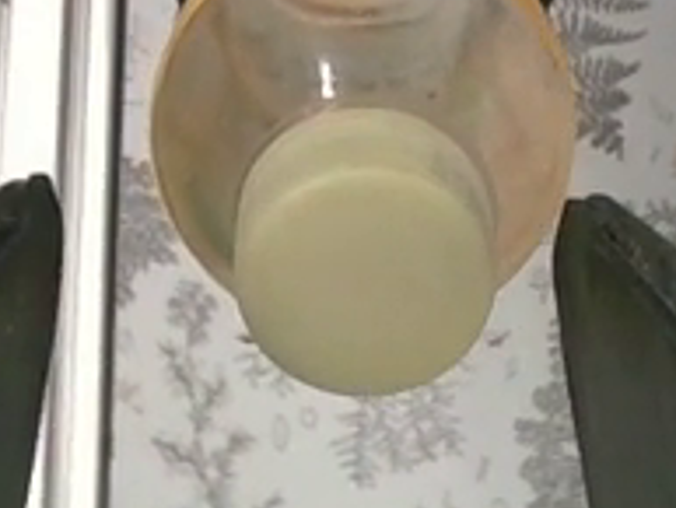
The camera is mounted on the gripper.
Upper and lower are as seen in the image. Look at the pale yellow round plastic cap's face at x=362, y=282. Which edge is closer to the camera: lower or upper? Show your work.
Normal (right, down, forward): (0.02, 0.38, -0.93)
Result: upper

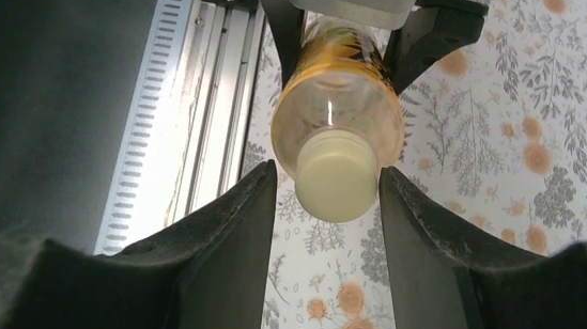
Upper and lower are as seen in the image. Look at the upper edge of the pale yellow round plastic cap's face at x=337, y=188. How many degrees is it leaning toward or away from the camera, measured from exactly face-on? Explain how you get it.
Normal (right, down, forward): (-0.12, 0.44, -0.89)
Result: 30 degrees toward

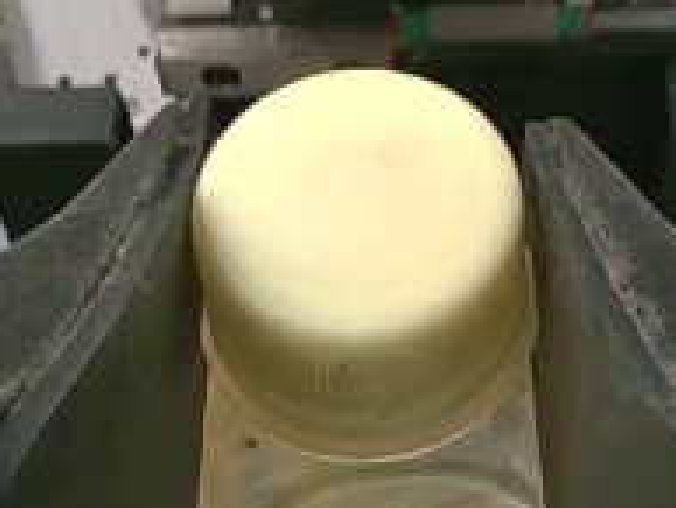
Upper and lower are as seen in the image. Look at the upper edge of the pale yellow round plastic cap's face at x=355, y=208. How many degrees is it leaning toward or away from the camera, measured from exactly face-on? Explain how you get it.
Normal (right, down, forward): (-0.02, -0.51, -0.86)
Result: 32 degrees away

